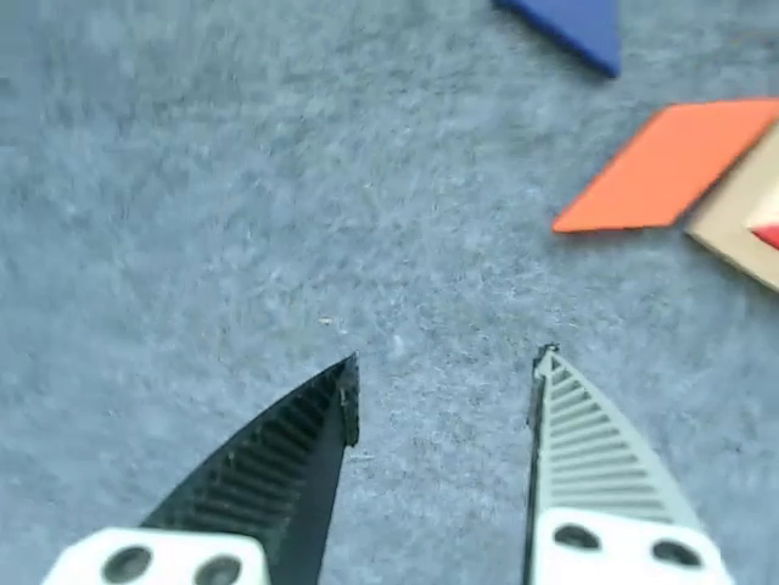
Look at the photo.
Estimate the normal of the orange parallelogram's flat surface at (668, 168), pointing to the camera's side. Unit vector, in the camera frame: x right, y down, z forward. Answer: [-0.12, 0.18, -0.98]
